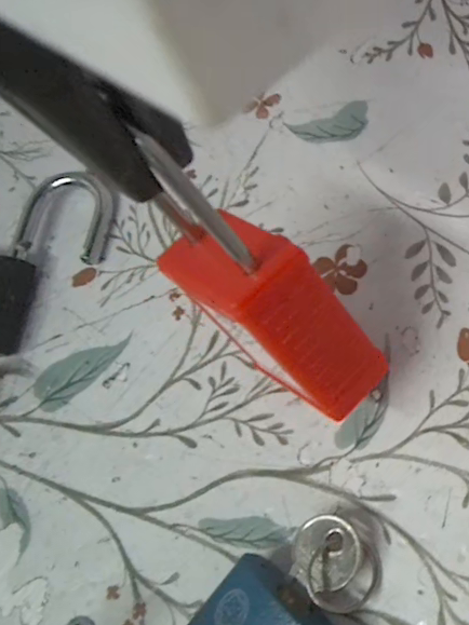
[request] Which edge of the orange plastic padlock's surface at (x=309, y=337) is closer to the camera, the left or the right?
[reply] left
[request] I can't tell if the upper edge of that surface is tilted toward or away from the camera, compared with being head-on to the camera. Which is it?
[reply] toward
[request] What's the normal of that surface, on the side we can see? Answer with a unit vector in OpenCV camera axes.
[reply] x=0.44, y=0.33, z=-0.84
